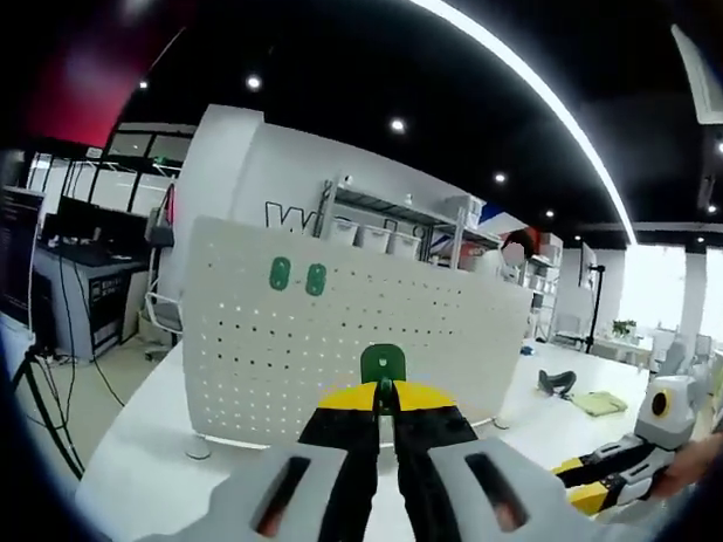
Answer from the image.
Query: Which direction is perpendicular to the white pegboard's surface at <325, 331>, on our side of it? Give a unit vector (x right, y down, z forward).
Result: (0.32, 0.08, -0.95)
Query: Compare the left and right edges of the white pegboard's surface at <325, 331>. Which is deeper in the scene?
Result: the right edge
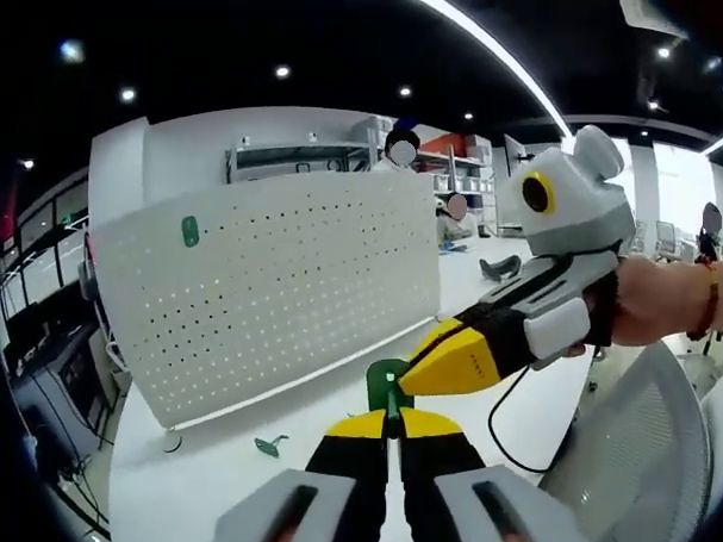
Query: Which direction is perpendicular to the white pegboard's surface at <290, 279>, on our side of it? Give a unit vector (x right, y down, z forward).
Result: (0.55, 0.12, -0.83)
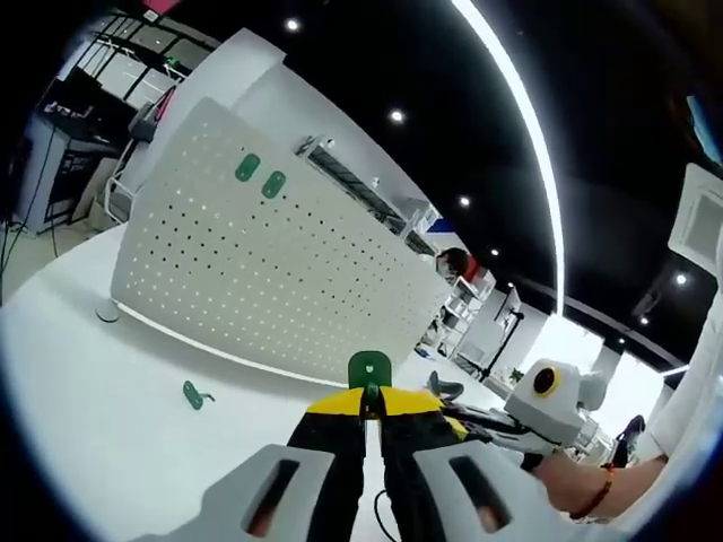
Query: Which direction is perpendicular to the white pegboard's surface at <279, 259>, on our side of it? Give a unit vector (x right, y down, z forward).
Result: (0.48, 0.33, -0.82)
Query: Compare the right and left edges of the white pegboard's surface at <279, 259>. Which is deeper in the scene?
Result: the right edge
